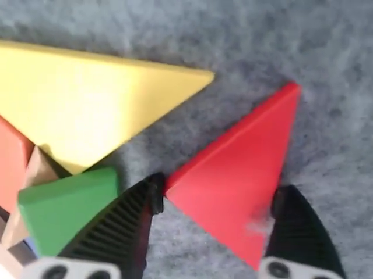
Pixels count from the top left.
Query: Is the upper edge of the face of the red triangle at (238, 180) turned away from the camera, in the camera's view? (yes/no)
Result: no
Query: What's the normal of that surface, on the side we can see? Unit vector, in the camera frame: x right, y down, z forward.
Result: (-0.02, 0.49, -0.87)
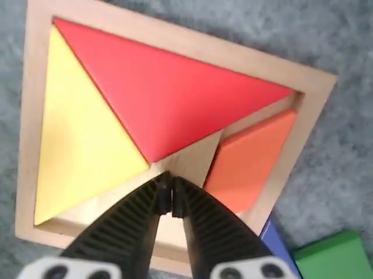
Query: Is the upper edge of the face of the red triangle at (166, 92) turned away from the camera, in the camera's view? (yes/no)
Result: no
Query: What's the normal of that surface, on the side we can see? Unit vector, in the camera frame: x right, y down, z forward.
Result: (-0.04, 0.39, -0.92)
